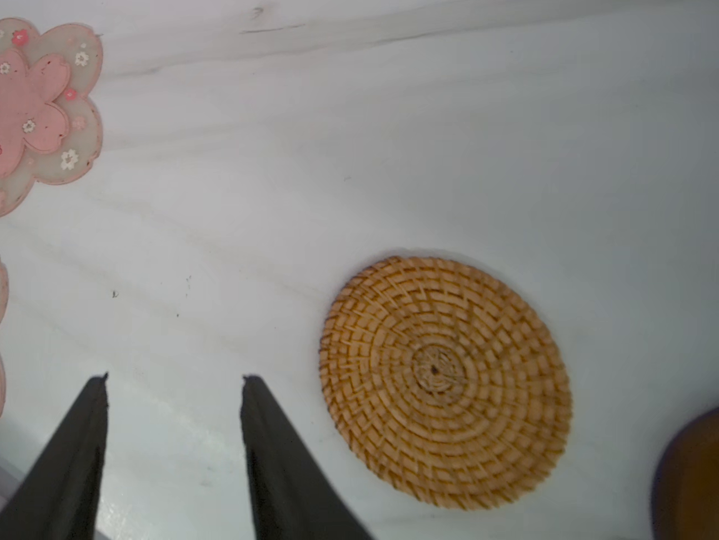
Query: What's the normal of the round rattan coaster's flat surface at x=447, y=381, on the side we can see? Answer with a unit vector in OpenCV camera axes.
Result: [0.18, -0.04, -0.98]
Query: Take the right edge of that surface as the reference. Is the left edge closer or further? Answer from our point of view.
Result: closer
